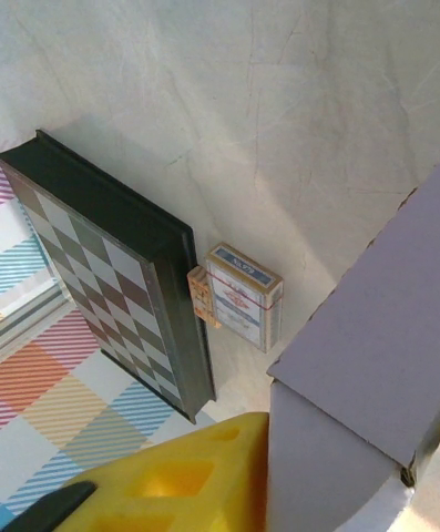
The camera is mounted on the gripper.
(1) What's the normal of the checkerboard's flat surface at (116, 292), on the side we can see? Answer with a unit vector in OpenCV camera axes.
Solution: [-0.67, 0.60, -0.44]
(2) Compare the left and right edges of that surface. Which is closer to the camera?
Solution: the right edge
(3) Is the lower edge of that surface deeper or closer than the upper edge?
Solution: deeper
